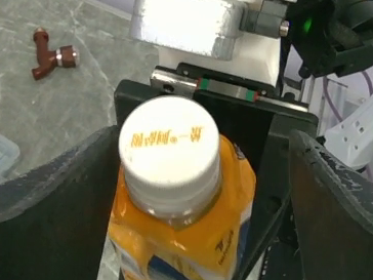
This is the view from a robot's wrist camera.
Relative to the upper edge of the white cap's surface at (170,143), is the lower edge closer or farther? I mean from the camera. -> Closer.
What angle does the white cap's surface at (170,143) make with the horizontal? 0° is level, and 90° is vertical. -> 16 degrees.
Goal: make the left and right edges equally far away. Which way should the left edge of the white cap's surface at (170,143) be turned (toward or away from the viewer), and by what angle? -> Turn it 3 degrees toward the viewer.
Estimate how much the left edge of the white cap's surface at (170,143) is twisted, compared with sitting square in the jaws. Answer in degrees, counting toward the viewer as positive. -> 3
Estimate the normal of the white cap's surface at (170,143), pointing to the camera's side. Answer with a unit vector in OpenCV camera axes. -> [-0.01, -0.38, -0.93]
